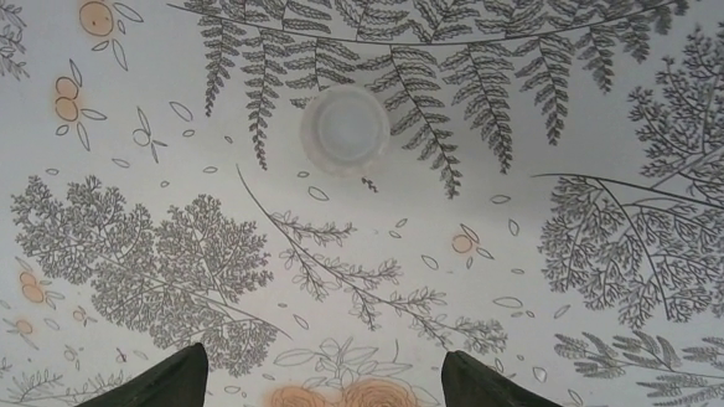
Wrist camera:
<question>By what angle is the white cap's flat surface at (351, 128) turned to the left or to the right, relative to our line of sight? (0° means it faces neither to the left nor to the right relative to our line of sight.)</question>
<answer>16° left</answer>
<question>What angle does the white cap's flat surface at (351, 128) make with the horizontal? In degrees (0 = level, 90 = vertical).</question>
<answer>9°</answer>
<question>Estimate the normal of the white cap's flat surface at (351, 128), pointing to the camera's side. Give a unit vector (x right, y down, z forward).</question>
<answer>x=-0.25, y=0.21, z=-0.95</answer>
